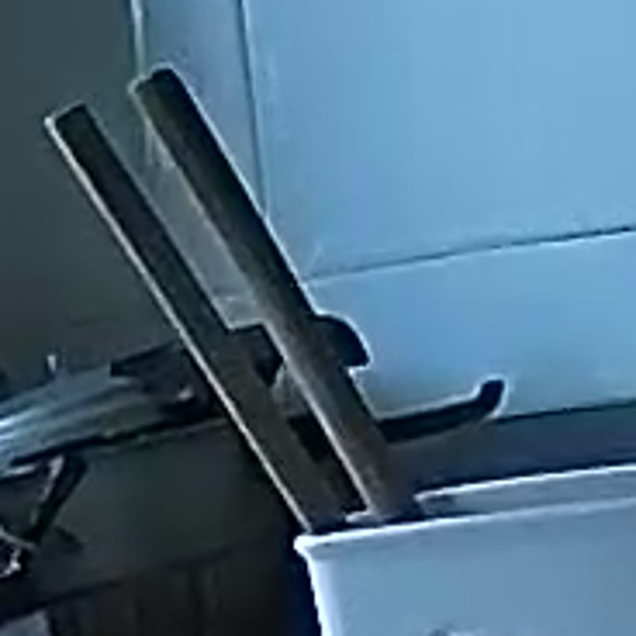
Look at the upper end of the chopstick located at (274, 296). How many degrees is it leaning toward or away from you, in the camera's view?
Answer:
10° toward me
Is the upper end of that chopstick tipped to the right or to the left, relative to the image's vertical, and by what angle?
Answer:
29° to the left
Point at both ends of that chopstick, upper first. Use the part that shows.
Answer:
(149, 70) and (400, 525)
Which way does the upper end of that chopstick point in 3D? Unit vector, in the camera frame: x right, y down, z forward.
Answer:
x=-0.46, y=-0.87, z=-0.19
